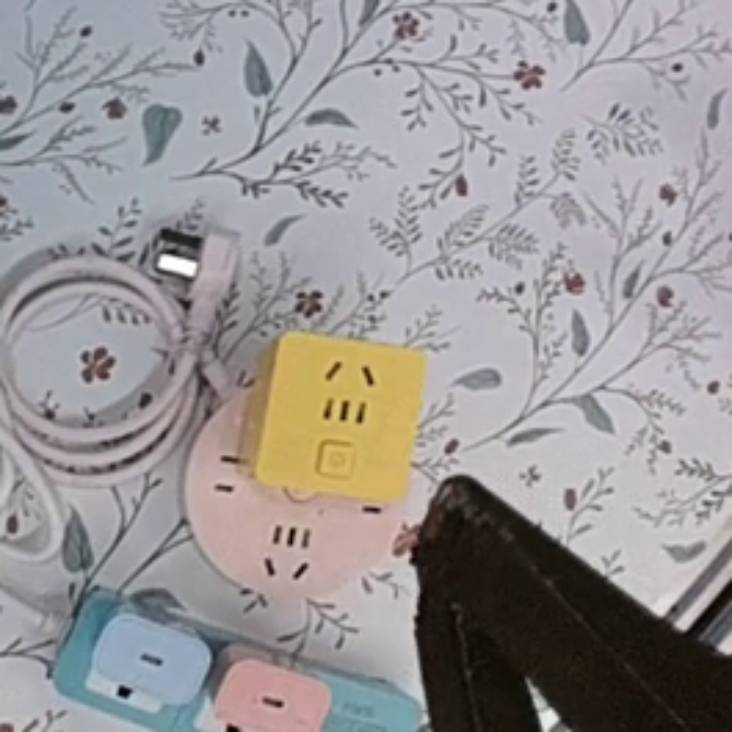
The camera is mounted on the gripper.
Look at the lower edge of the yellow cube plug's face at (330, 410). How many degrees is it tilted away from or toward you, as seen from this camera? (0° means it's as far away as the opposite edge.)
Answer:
toward by 2 degrees
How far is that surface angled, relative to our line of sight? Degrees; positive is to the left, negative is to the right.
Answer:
-10
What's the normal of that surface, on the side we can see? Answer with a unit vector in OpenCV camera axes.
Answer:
(0.21, -0.07, -0.97)
